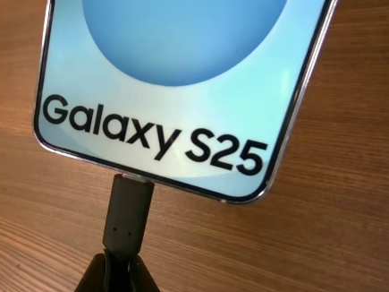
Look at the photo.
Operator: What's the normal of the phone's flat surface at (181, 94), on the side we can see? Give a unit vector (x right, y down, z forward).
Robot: x=-0.04, y=0.08, z=-1.00
